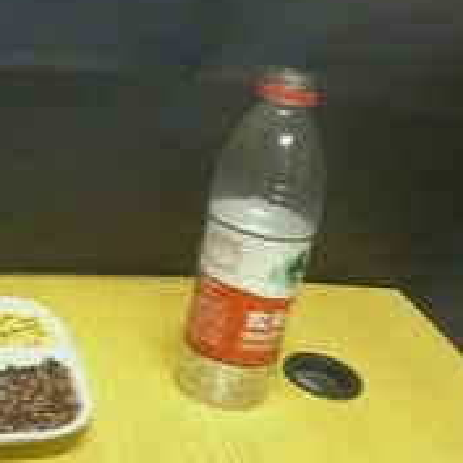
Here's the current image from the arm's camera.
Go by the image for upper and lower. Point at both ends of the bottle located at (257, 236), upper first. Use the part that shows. (289, 68) and (214, 404)
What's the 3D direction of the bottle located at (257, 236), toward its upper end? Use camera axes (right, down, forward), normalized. (0.21, -0.96, -0.16)
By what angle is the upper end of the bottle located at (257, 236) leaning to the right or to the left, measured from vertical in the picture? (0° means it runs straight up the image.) Right by 13°.
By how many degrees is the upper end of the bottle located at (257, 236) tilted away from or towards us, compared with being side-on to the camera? Towards by 10°.
